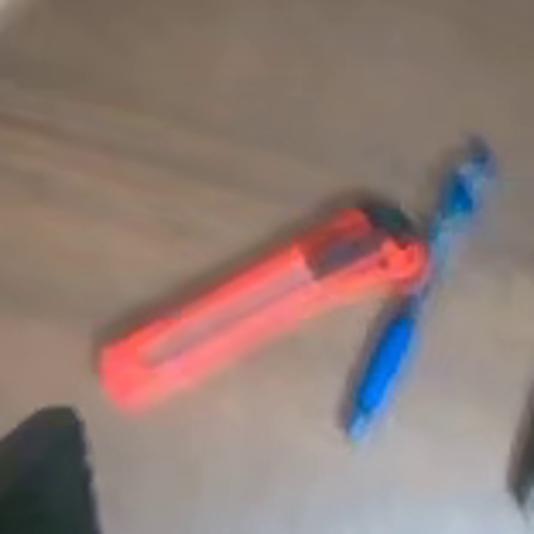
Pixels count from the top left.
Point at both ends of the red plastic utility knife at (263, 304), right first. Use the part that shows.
(412, 221) and (105, 390)
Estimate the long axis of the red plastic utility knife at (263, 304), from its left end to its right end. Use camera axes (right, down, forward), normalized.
x=0.87, y=-0.46, z=0.17
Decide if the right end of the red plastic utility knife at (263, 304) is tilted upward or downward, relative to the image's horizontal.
up
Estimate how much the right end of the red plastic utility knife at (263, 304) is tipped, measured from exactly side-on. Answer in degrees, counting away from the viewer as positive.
9
